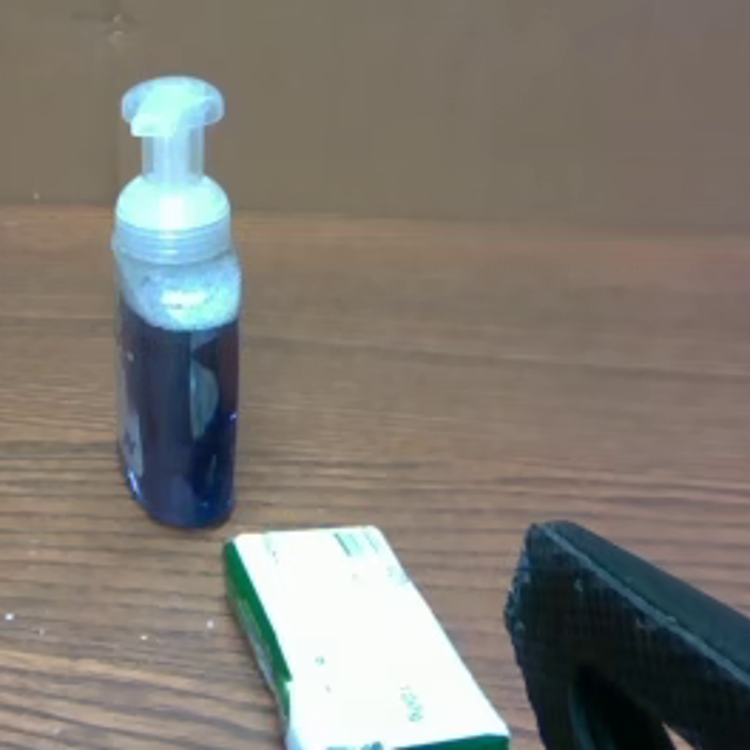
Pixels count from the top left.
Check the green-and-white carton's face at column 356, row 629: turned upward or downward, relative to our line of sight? Up
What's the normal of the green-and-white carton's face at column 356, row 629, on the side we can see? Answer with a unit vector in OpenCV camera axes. [0.08, -0.85, -0.52]
